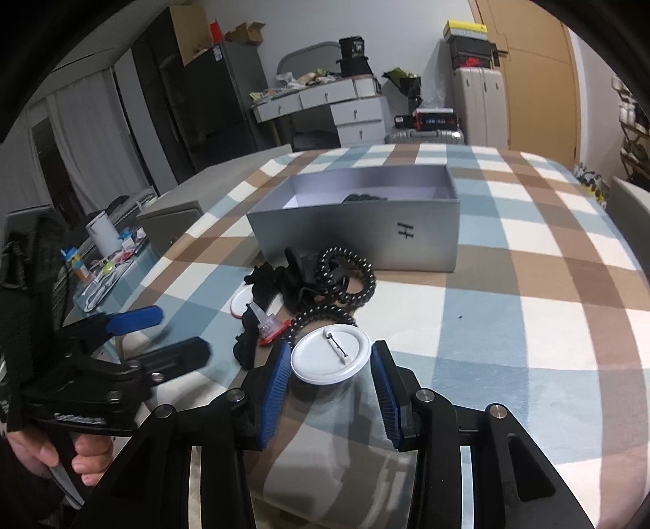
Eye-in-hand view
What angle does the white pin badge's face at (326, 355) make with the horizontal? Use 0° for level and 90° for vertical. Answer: 4 degrees
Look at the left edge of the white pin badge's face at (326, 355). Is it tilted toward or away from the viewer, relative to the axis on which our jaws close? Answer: away
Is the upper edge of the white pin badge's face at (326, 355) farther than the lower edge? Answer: yes
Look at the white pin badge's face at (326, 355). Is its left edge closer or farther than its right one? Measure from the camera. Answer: farther
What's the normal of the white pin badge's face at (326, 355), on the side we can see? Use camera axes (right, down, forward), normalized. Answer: (-0.18, -0.81, -0.56)
